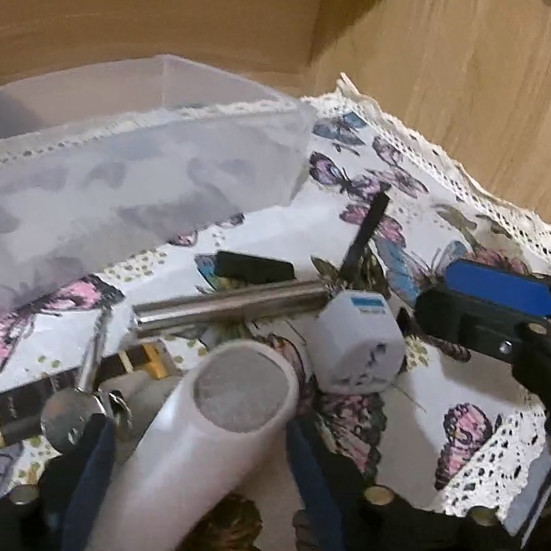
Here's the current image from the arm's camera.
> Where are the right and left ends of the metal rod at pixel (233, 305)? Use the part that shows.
(333, 291) and (132, 320)
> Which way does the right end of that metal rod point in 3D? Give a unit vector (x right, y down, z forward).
x=0.89, y=-0.11, z=0.44
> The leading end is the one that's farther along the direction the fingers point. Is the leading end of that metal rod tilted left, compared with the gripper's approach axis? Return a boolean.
False
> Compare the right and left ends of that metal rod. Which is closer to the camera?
The left end
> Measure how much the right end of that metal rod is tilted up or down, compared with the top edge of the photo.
Up by 8°
